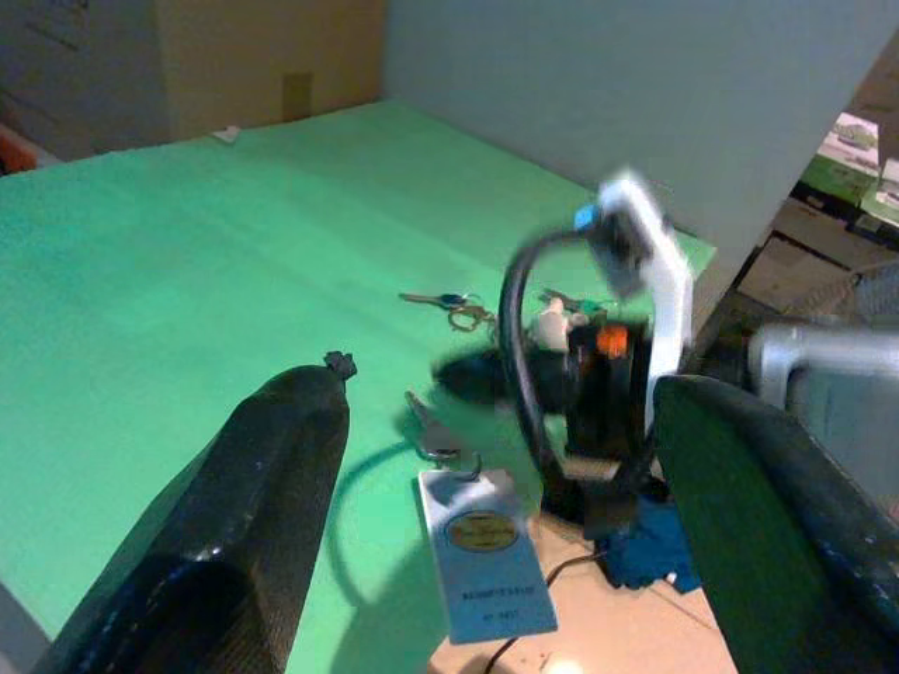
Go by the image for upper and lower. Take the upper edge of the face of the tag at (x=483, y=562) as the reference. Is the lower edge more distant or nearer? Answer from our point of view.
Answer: Nearer
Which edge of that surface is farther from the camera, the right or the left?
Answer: The right edge
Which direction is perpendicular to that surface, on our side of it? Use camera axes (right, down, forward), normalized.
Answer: (0.24, -0.71, -0.67)
